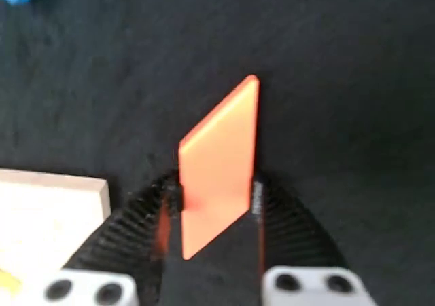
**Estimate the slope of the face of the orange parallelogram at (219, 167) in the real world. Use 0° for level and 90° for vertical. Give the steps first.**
Normal (right, down, forward): [0.05, 0.54, -0.84]
Up: [-0.03, 0.50, -0.86]
Result: 6°

